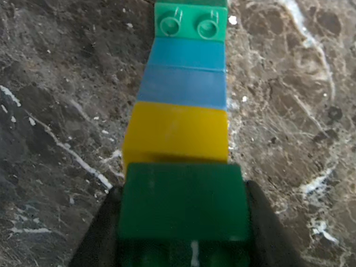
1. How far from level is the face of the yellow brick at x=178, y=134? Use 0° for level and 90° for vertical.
84°
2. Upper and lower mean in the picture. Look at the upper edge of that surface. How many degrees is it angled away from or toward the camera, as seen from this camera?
away from the camera by 36°
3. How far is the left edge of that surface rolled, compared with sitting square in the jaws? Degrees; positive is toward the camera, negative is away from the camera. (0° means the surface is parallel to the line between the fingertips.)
-3
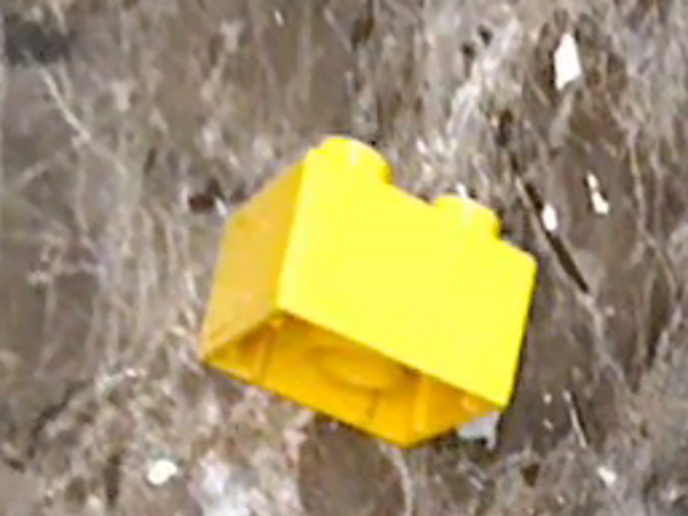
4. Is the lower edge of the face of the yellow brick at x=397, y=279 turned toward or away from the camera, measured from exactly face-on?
toward the camera
